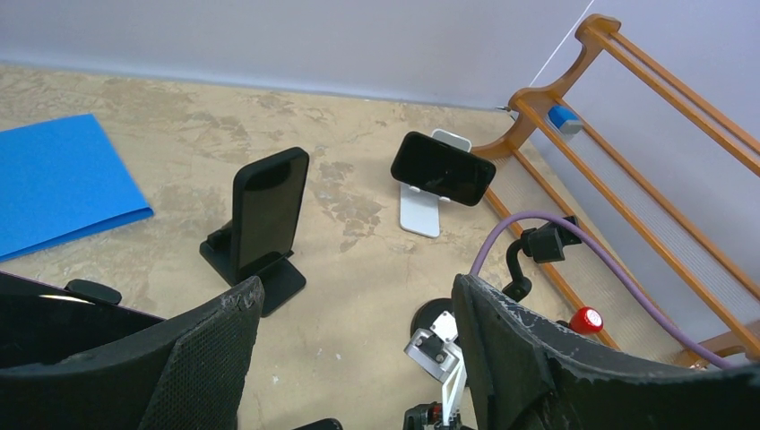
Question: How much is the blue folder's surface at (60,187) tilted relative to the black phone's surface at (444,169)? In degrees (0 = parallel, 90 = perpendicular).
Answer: 64°.

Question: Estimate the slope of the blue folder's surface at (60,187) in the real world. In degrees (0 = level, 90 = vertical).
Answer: 5°.

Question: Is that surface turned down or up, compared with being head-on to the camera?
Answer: Up.

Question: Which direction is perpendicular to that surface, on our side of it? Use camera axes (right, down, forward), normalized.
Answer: (0.31, -0.56, -0.77)

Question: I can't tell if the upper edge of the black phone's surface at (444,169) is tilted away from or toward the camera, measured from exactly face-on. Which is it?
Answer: Toward the camera.

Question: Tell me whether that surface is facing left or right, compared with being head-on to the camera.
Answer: Right.

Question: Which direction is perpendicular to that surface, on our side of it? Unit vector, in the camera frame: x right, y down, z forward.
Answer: (0.09, 0.46, -0.88)

